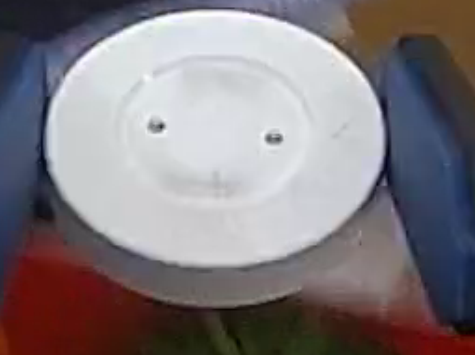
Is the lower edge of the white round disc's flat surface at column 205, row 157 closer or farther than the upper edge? closer
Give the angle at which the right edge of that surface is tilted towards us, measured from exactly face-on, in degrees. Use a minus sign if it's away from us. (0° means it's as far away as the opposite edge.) 5
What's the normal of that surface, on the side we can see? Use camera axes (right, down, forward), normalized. [-0.05, -0.53, -0.84]
